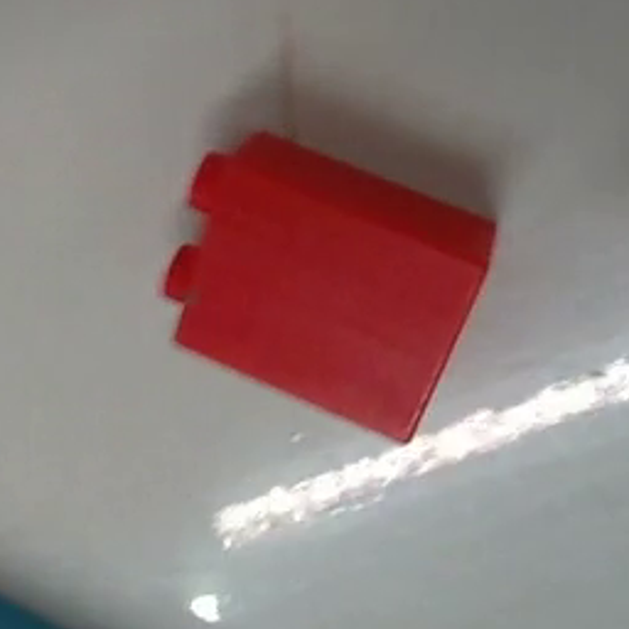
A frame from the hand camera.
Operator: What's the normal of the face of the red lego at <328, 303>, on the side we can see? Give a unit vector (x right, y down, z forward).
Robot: (-0.25, 0.44, -0.86)
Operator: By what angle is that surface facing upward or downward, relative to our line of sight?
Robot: 26 degrees down
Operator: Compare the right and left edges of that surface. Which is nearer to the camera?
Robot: right
